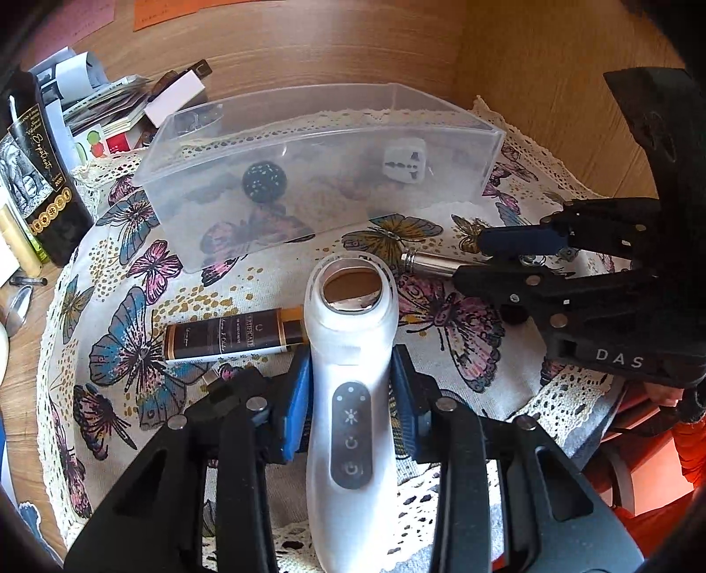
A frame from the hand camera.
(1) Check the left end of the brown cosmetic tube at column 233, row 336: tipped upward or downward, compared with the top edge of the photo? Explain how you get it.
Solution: Ends: left column 163, row 345; right column 305, row 325
Result: Downward
